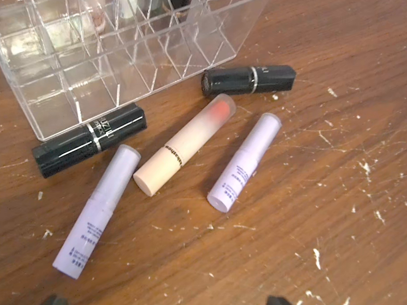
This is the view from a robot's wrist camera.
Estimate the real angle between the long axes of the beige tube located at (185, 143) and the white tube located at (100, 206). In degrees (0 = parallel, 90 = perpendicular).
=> 19 degrees
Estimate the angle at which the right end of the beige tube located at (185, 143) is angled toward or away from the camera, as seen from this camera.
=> away from the camera by 27 degrees
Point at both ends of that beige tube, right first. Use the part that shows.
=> (231, 98) and (140, 188)
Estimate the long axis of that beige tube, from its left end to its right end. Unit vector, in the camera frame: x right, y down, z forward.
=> (0.64, -0.62, 0.46)
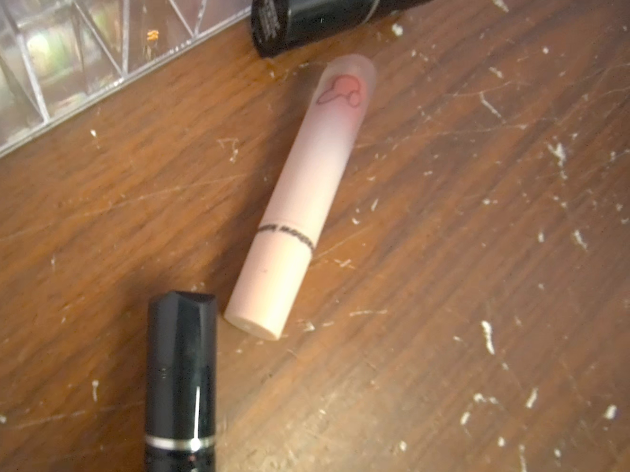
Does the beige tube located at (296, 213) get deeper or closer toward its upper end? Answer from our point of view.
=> deeper
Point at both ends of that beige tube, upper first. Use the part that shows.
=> (360, 55) and (249, 333)
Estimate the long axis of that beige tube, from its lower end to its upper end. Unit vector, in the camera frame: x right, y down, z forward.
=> (0.30, -0.84, 0.46)
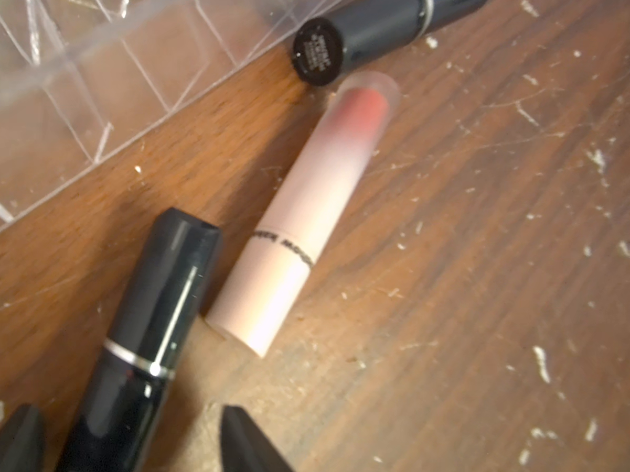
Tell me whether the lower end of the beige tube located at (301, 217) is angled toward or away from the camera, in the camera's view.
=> toward the camera
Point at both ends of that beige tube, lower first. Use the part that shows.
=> (234, 342) and (380, 73)
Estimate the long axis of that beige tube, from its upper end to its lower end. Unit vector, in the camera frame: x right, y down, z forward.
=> (-0.41, 0.80, -0.43)
